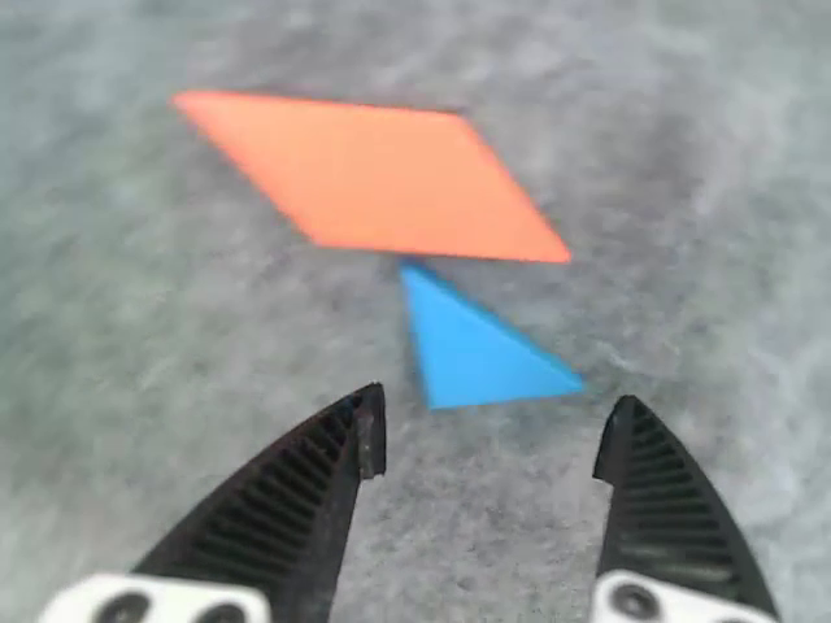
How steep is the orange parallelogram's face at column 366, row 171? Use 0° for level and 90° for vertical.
3°.
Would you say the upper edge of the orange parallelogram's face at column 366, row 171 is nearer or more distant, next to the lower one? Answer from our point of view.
Nearer.
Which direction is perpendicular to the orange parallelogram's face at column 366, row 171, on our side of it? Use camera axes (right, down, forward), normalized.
(0.09, 0.42, -0.90)
